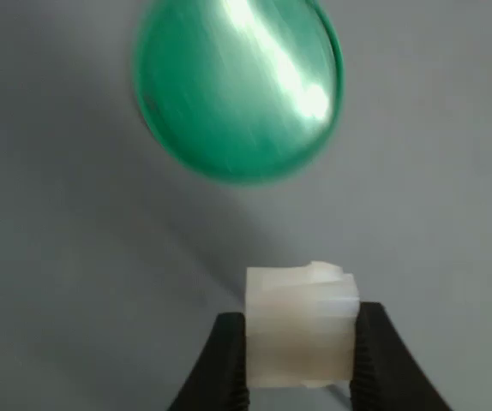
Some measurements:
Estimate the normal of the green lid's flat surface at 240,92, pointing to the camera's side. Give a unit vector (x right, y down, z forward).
(0.06, 0.20, -0.98)
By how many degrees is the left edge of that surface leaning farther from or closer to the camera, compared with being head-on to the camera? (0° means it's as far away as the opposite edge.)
closer by 3 degrees
